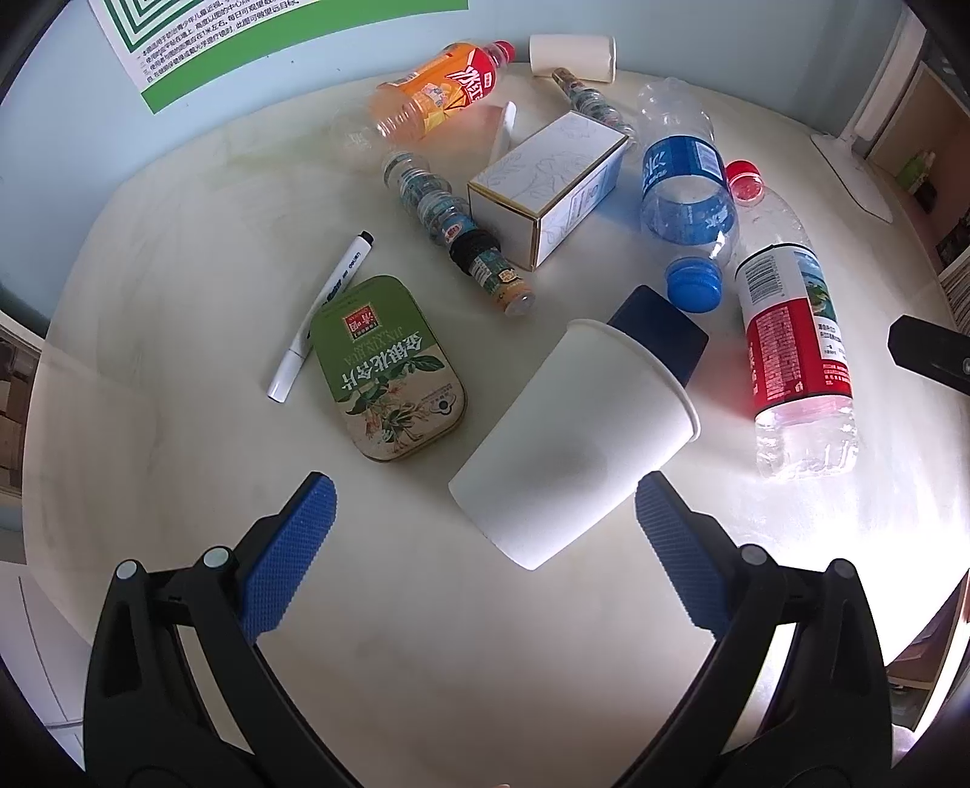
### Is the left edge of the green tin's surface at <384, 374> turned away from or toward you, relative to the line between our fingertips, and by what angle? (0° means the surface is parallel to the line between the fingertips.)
Away by 3 deg.

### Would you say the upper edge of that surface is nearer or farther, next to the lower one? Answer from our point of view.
Farther.

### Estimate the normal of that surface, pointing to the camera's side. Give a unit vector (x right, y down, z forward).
(-0.04, -0.29, -0.96)

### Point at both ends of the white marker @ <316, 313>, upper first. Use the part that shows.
<367, 232> and <272, 399>

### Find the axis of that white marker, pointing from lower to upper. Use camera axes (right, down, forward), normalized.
(0.38, -0.90, 0.23)

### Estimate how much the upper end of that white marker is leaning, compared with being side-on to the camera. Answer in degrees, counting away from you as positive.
13

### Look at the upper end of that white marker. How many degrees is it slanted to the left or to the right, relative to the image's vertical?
Right by 30 deg.

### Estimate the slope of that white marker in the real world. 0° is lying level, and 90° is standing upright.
1 deg.

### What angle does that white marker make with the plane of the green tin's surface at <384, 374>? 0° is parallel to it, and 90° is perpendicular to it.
1 deg.

